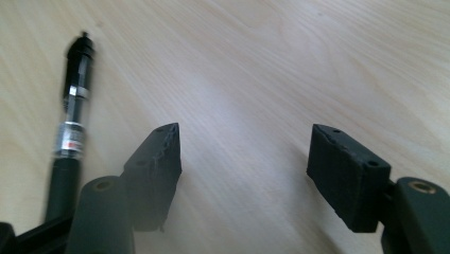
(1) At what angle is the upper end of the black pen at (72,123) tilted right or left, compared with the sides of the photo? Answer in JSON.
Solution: {"direction": "right", "degrees": 7}
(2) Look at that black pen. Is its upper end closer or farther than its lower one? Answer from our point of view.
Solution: Farther.
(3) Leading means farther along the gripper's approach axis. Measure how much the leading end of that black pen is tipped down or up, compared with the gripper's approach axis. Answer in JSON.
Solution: {"direction": "up", "degrees": 42}
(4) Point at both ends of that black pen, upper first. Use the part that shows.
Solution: (83,31) and (61,219)
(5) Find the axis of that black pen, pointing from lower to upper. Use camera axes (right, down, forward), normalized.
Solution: (-0.22, -0.85, 0.48)
